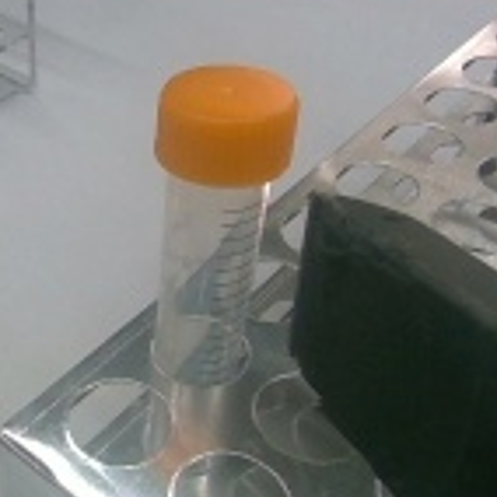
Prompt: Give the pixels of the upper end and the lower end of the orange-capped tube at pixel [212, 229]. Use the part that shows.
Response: [234, 67] and [190, 386]

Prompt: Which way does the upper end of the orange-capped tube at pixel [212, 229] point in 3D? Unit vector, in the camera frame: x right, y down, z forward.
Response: (0.13, -0.79, -0.60)

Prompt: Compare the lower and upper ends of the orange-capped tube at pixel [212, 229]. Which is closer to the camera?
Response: upper

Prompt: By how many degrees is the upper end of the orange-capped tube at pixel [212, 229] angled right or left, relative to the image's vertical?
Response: right by 8 degrees

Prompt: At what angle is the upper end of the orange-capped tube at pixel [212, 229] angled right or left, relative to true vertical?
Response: left by 1 degree

